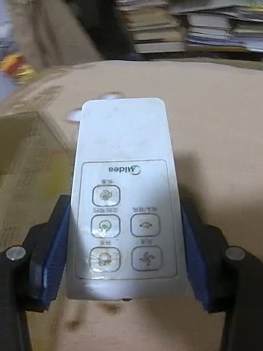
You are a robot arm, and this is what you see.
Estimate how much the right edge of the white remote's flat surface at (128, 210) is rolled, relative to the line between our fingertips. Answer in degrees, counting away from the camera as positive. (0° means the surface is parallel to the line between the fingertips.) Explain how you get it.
Normal (right, down, forward): [-0.02, -0.45, -0.89]
Line between the fingertips: [1.00, 0.00, 0.03]
Result: -3

